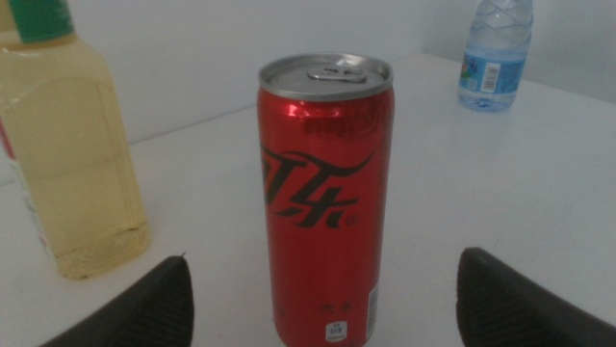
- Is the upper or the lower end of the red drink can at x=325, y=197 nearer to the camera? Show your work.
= Ends: upper x=325, y=53; lower x=325, y=346
Axis, lower to upper (right, down, forward): x=-0.02, y=-0.87, z=-0.50
Result: upper
